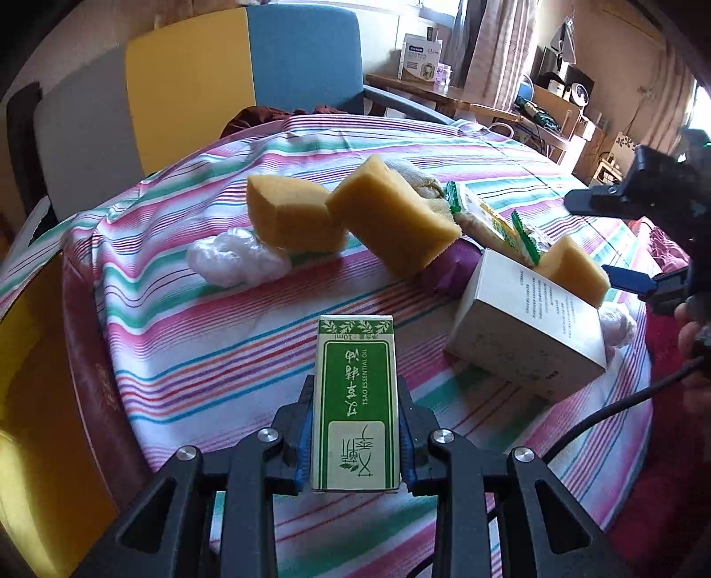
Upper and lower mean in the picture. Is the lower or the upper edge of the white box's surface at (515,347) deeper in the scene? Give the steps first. Normal (right, down, forward): [-0.47, 0.62, -0.63]
Result: The lower edge
